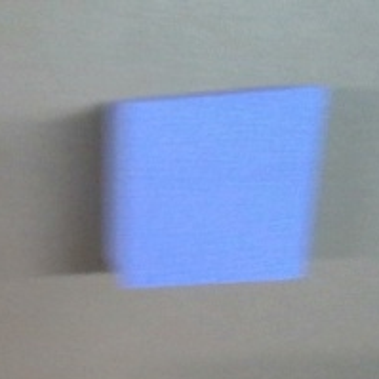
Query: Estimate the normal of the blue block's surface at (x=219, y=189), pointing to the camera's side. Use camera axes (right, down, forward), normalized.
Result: (0.16, 0.14, -0.98)
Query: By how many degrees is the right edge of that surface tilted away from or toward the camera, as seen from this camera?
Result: away by 11°
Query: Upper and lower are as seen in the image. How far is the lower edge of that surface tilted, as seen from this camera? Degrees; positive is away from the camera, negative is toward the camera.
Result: 8
